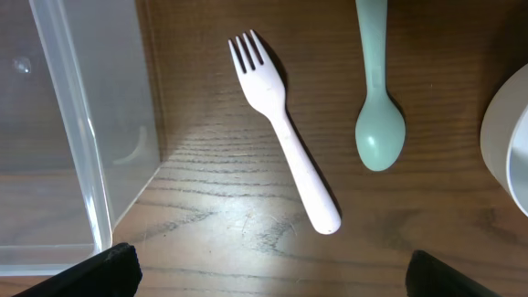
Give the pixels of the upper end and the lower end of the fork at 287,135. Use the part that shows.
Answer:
239,34 and 332,233
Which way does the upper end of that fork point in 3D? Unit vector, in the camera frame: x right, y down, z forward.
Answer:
x=-0.43, y=-0.85, z=-0.29
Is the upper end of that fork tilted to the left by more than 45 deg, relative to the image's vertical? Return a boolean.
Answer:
false
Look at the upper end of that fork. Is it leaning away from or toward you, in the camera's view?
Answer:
toward
